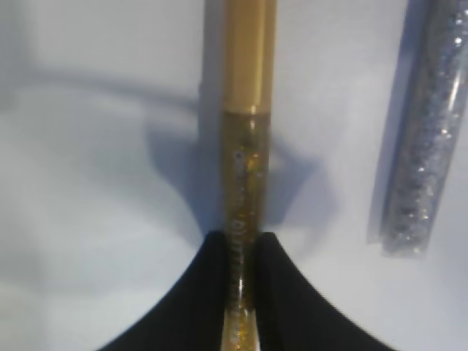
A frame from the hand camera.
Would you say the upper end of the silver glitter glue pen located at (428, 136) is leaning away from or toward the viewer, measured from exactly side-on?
toward the viewer
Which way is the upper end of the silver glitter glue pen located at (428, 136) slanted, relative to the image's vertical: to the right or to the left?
to the right
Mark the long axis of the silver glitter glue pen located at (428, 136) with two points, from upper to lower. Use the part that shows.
(457, 0) and (400, 258)
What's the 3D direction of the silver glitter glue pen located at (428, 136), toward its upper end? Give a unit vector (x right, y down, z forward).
x=0.01, y=-0.91, z=-0.41
